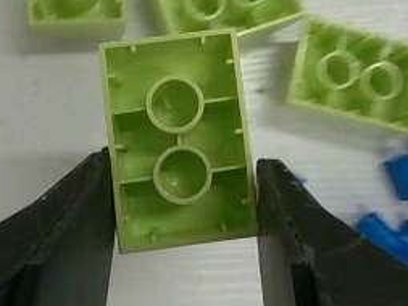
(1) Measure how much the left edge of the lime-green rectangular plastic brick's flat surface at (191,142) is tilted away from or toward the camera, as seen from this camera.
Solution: 0°
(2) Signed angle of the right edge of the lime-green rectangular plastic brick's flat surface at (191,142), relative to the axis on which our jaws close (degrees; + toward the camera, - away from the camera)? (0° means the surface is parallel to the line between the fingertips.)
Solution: -3
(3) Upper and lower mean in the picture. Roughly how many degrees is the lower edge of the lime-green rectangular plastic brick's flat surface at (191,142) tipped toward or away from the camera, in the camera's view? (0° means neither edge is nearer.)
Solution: 5° toward
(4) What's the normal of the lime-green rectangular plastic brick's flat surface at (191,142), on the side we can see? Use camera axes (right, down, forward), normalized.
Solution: [0.02, -0.07, -1.00]
